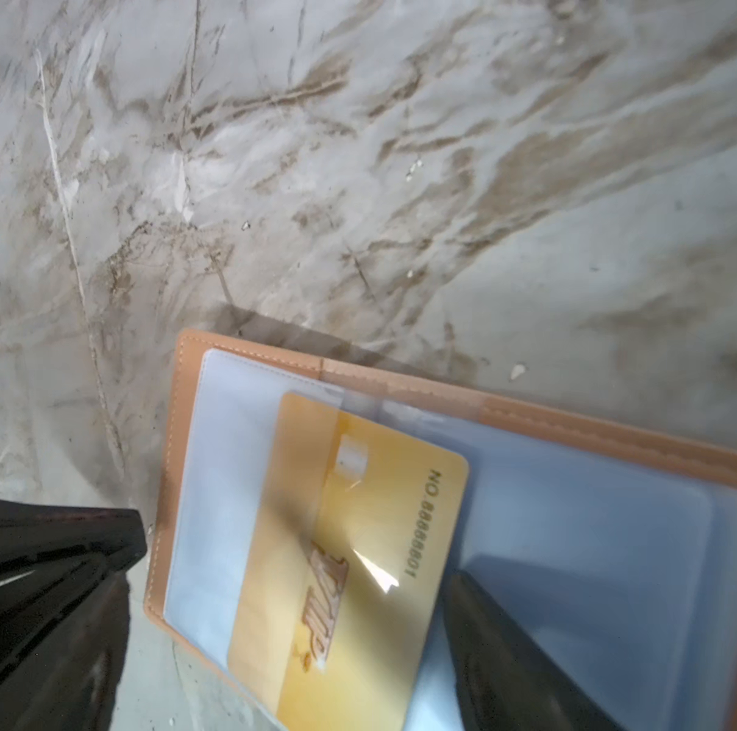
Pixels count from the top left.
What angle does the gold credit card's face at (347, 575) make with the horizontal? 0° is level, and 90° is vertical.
0 deg
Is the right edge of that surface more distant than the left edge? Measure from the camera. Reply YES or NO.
NO
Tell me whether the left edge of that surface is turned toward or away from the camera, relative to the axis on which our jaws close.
away
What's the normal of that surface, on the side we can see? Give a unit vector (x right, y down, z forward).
x=-0.44, y=-0.06, z=-0.90
